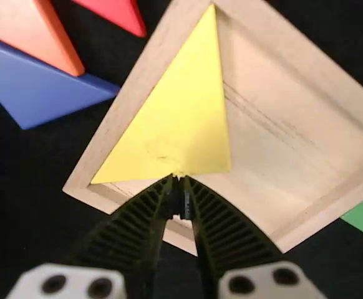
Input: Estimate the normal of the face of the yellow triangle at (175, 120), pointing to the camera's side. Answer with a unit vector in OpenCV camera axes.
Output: x=-0.06, y=0.56, z=-0.82
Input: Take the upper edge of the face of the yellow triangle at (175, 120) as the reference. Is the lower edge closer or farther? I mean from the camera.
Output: farther
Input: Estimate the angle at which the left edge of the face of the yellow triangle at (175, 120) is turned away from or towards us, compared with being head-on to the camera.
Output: 5 deg away from us
